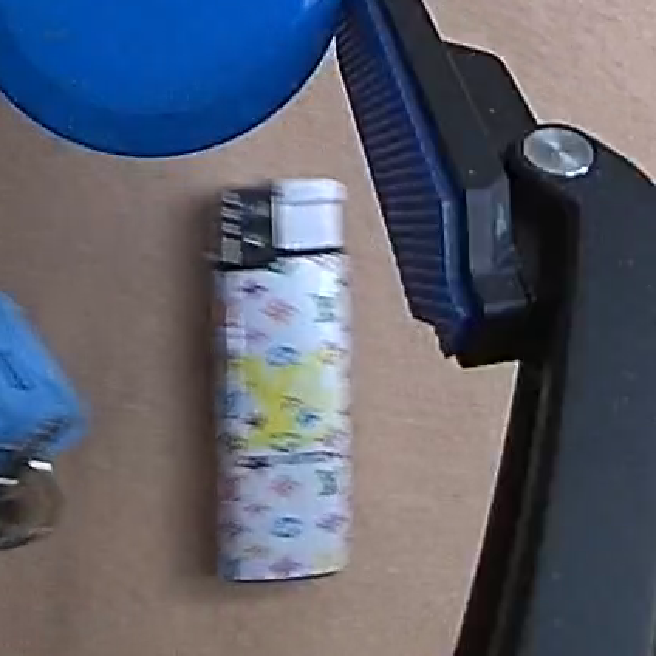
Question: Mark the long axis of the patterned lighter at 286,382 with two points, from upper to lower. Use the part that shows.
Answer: 272,182 and 296,578

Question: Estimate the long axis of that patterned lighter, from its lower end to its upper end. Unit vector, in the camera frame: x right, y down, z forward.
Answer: (-0.09, -0.99, -0.14)

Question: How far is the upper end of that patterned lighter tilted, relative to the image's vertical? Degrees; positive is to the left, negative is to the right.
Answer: 3

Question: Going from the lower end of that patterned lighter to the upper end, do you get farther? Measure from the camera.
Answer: no

